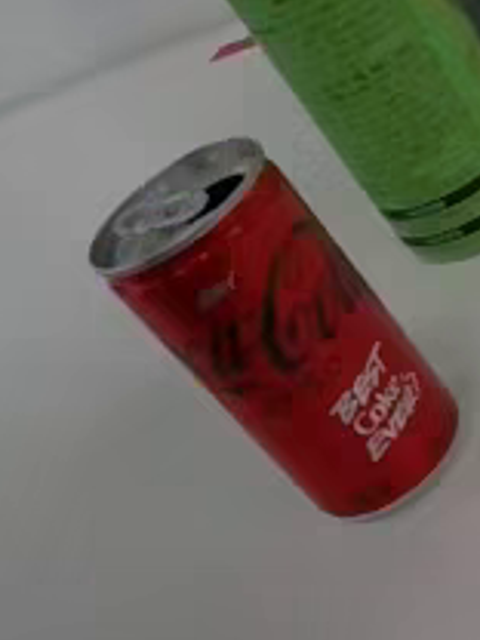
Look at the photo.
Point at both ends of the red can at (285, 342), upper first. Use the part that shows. (146, 183) and (416, 491)
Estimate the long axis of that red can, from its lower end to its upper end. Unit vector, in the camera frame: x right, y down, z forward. [-0.59, -0.69, -0.43]
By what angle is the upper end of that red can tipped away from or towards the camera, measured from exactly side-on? 28 degrees towards the camera
